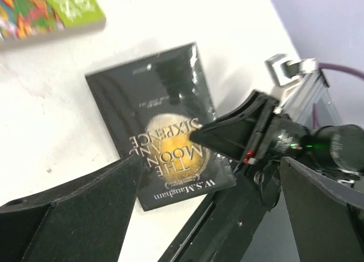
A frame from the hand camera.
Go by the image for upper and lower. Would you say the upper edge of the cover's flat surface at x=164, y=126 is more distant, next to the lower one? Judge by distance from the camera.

No

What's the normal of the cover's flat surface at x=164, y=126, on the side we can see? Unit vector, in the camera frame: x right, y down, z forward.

[0.01, 0.22, -0.97]

